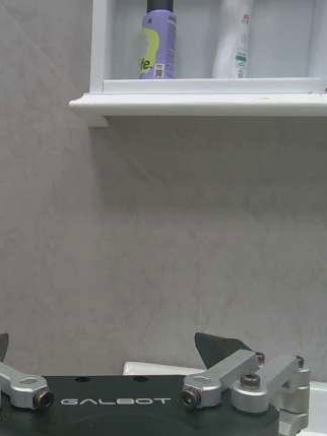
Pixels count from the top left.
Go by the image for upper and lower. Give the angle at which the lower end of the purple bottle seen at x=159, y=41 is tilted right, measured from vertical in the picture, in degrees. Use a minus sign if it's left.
-4
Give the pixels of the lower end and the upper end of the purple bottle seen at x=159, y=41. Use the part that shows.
x=157, y=78 and x=162, y=0
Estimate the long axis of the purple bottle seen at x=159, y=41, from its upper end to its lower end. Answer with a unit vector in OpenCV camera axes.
[-0.07, 1.00, 0.01]
